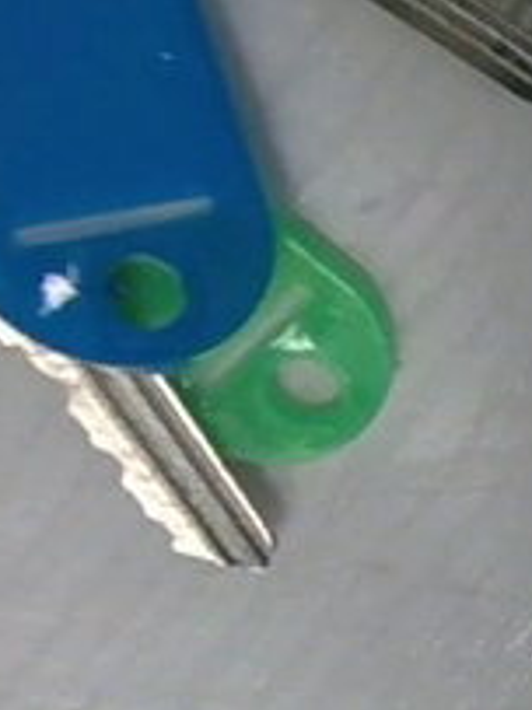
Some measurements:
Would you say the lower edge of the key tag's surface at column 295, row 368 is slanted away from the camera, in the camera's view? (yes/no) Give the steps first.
Normal (right, down, forward): [-0.07, 0.45, -0.89]
Result: yes

